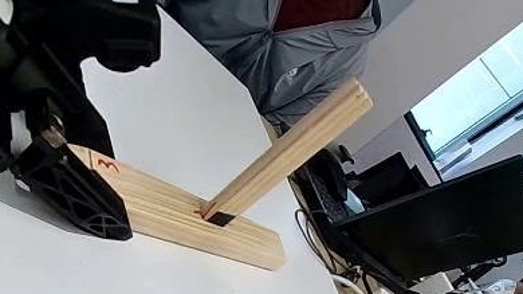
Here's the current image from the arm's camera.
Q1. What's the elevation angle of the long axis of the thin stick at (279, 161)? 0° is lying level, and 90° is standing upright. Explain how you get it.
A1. Ends: right (363, 88); left (208, 223)
Axis, left to right (right, down, forward): x=0.73, y=-0.61, z=-0.31
Up: x=0.74, y=-0.63, z=-0.24
Result: 86 degrees

